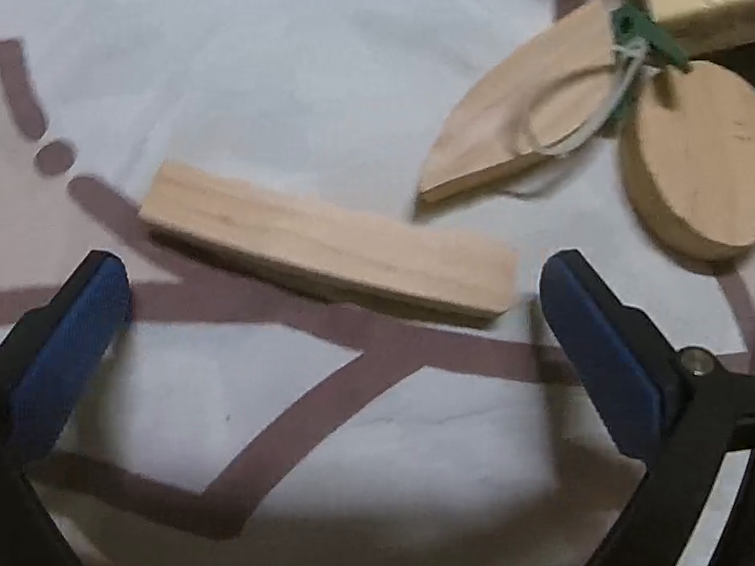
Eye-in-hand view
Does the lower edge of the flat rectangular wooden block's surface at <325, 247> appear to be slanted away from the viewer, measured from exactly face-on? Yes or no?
no
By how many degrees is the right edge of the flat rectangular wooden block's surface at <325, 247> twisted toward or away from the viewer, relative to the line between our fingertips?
0°
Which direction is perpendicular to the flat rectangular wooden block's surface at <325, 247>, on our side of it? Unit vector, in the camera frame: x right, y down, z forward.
(0.10, -0.25, -0.96)
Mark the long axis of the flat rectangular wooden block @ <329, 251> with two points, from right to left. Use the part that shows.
<516, 297> and <144, 192>
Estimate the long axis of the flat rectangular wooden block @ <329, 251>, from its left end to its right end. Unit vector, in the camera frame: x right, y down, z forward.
(0.96, 0.26, 0.04)
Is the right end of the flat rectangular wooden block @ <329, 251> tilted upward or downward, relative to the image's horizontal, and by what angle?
16° downward
